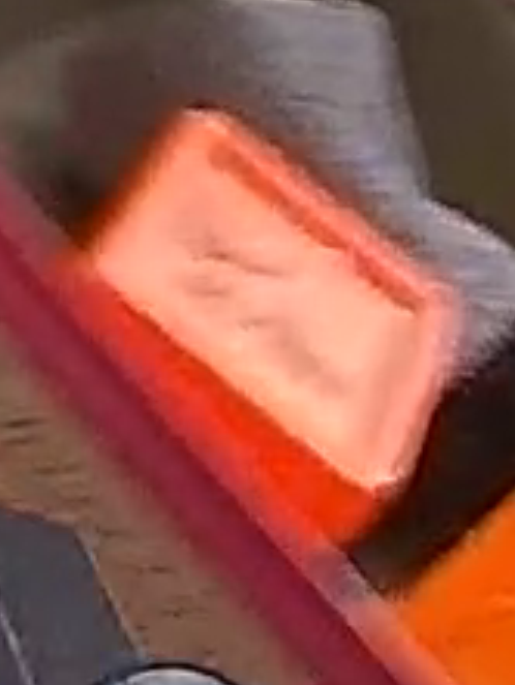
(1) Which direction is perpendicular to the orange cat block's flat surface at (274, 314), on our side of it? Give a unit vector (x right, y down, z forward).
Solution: (0.57, -0.61, -0.54)
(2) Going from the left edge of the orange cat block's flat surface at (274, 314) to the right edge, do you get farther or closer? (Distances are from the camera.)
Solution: Farther.
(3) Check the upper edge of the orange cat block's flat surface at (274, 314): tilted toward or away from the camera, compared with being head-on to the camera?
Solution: Away from the camera.
